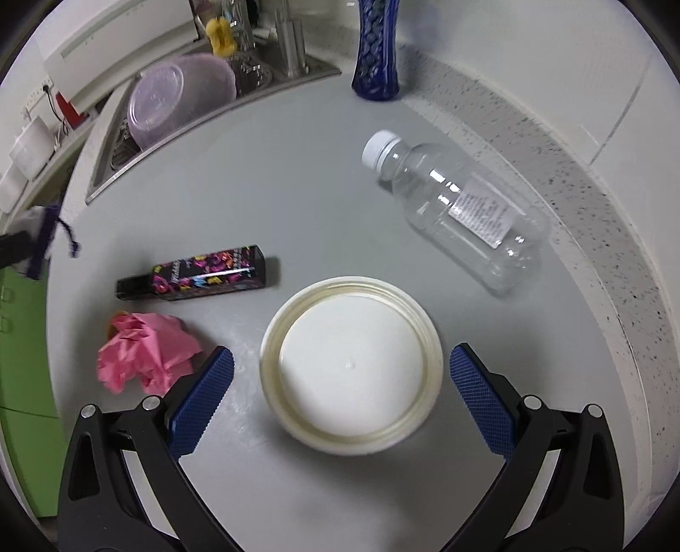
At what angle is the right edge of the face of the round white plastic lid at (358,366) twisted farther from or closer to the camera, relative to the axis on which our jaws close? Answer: closer by 5 degrees
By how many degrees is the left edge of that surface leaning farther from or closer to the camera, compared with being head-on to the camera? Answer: farther by 1 degree
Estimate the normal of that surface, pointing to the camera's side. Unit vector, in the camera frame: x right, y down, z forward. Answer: x=-0.08, y=-0.36, z=-0.93
